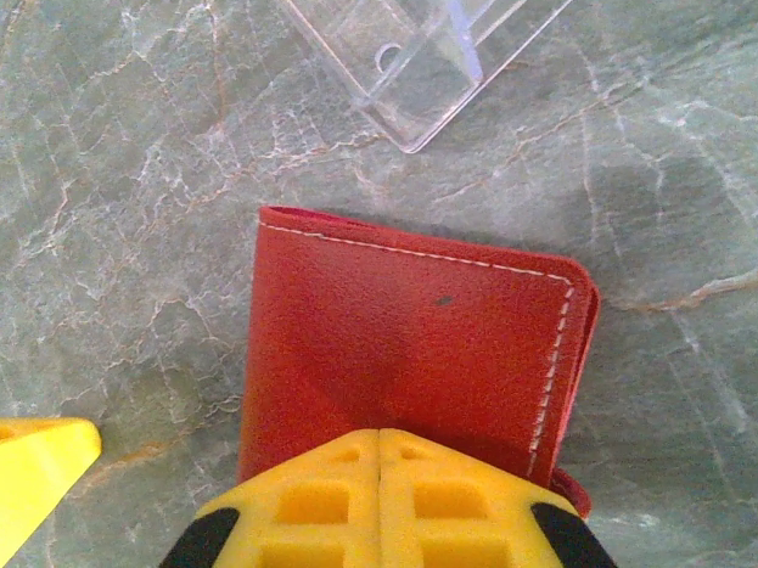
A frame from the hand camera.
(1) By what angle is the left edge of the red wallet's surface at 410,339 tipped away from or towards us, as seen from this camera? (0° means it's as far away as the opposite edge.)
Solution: 16 degrees away from us
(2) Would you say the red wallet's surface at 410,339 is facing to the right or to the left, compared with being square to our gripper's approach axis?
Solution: To the left
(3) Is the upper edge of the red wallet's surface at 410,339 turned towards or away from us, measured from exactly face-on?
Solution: Towards us
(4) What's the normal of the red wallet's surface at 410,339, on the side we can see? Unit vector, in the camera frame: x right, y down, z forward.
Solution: (-0.33, 0.08, -0.94)
